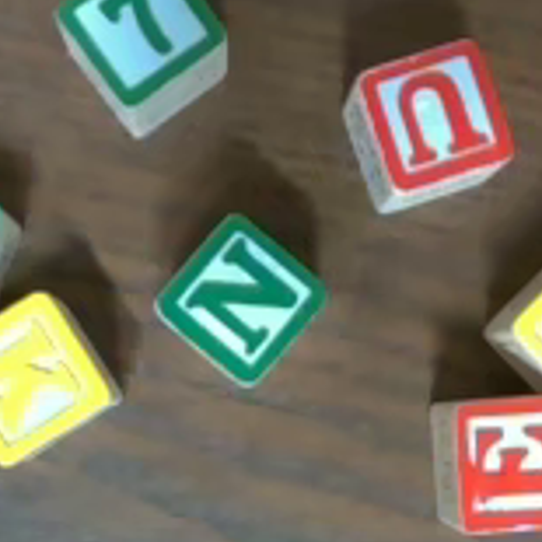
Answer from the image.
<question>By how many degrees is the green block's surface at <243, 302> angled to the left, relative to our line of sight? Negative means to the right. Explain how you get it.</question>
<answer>Normal (right, down, forward): (0.03, -0.12, -0.99)
Result: 0</answer>
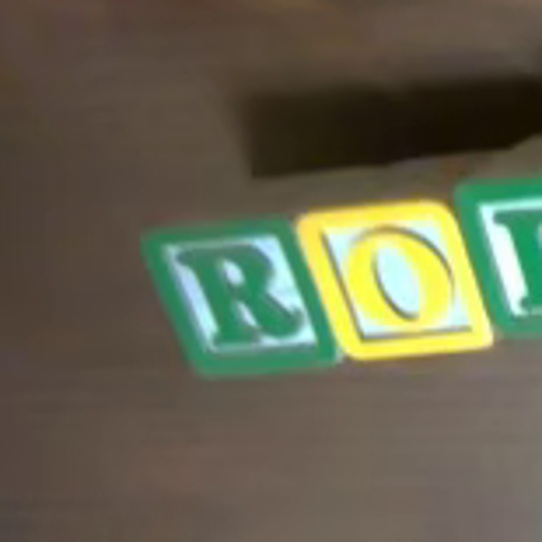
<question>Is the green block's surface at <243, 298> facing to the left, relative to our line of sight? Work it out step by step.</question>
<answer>Normal (right, down, forward): (-0.56, 0.38, -0.73)
Result: Yep</answer>
